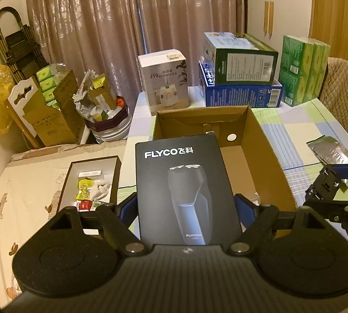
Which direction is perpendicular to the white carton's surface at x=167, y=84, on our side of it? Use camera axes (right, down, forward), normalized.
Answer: (0.26, 0.71, -0.66)
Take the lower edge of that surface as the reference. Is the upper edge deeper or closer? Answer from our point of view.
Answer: closer
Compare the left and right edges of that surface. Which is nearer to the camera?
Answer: left
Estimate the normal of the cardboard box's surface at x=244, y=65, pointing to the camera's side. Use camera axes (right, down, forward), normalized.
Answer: (0.01, 0.76, -0.65)
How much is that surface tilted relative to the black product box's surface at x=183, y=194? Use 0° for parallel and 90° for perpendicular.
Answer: 81 degrees
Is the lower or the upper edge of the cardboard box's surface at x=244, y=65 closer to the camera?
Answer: upper
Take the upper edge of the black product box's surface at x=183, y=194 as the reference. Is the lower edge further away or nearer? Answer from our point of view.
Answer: nearer
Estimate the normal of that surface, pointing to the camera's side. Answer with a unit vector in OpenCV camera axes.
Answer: (-0.12, -0.51, -0.85)
